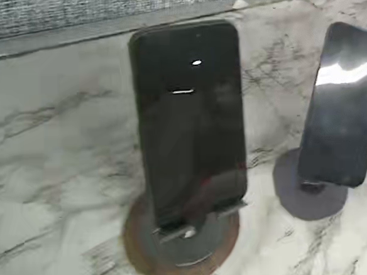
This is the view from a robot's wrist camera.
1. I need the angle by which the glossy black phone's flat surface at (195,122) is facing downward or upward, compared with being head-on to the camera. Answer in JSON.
{"direction": "down", "degrees": 25}
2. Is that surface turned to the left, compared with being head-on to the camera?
No.
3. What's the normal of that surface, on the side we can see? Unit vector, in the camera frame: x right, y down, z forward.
(0.29, 0.42, -0.86)
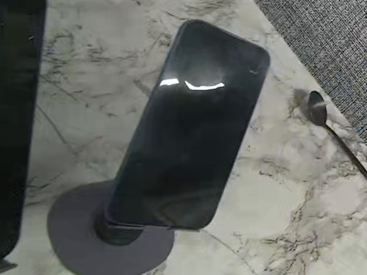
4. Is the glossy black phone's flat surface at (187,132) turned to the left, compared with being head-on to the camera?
No.
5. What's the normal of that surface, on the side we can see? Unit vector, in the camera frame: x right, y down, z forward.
(0.29, 0.19, -0.94)
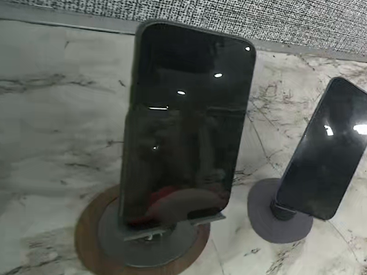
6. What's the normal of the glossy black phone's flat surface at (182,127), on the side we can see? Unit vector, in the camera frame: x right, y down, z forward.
(0.26, 0.43, -0.86)
